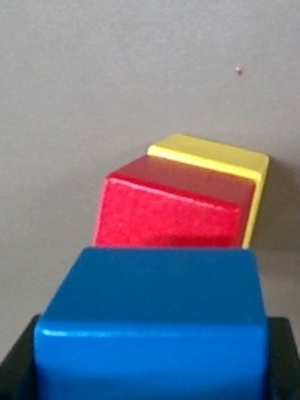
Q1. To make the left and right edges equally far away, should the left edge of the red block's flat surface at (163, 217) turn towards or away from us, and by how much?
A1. turn it 16 deg towards us

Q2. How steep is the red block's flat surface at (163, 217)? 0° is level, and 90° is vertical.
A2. 3 deg

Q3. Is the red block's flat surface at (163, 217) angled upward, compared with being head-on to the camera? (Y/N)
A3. N

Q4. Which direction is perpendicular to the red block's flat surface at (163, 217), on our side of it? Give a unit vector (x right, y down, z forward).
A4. (-0.30, 0.18, -0.94)

